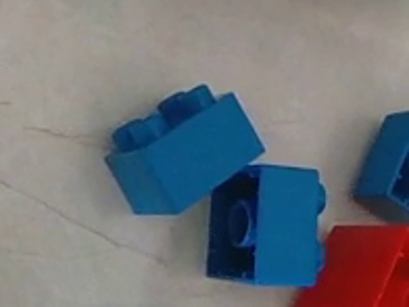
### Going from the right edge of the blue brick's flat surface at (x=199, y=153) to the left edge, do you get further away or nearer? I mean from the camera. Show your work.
Normal (right, down, forward): x=0.40, y=-0.05, z=-0.92
Result: nearer

